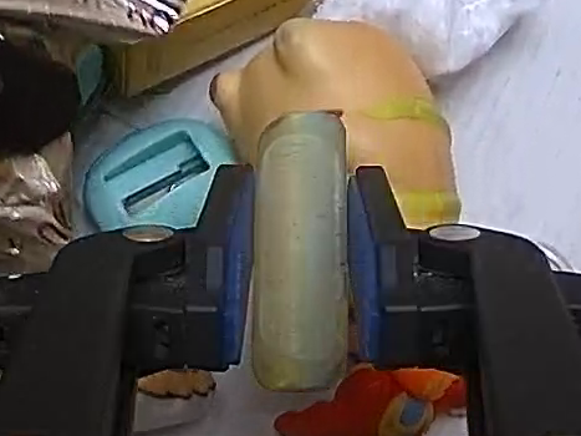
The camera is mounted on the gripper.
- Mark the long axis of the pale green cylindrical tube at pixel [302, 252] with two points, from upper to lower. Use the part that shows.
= [301, 112] and [302, 390]
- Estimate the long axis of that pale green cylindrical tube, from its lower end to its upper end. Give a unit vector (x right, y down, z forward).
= (0.00, -0.94, 0.35)
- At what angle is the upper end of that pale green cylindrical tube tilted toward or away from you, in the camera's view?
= away by 19°
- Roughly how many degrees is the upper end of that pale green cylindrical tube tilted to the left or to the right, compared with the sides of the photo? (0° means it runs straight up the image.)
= 0°
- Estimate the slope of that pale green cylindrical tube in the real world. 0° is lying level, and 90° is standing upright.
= 0°
